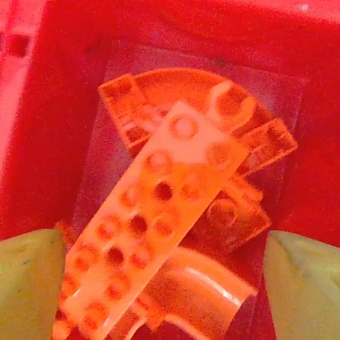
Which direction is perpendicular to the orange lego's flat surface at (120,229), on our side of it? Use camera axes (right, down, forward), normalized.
x=-0.11, y=0.09, z=-0.99
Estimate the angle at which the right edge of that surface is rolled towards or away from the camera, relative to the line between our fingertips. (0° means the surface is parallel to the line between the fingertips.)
Towards the camera by 7 degrees.
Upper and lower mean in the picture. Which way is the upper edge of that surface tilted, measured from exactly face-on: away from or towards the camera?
Towards the camera.
